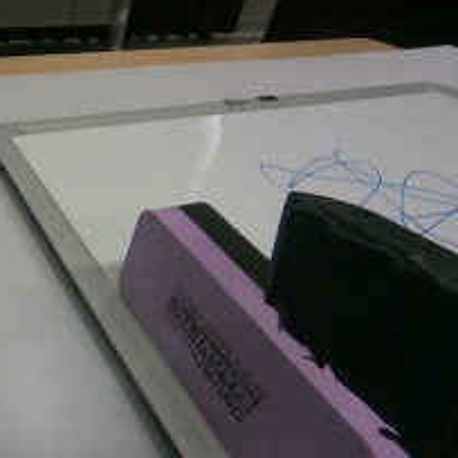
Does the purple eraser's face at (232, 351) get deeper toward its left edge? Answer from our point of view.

yes

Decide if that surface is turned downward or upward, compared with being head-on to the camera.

down

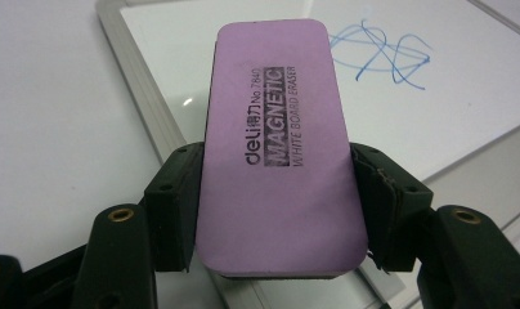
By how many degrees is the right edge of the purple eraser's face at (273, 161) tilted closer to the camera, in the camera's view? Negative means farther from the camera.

-5

